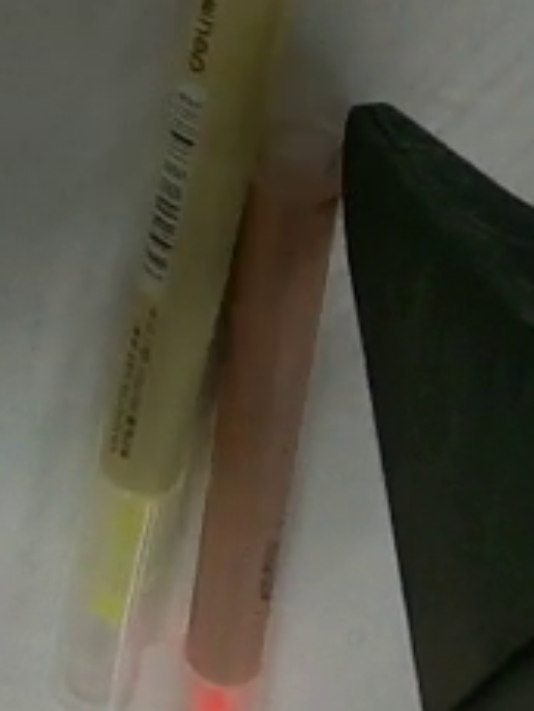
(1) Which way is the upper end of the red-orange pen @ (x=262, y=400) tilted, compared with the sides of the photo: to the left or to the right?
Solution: to the right
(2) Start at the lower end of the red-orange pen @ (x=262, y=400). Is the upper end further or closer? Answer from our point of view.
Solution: closer
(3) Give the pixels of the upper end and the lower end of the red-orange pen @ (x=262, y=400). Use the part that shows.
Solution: (x=301, y=134) and (x=217, y=701)
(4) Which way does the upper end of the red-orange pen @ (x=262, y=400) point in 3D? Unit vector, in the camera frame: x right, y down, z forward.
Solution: (0.14, -0.85, -0.51)
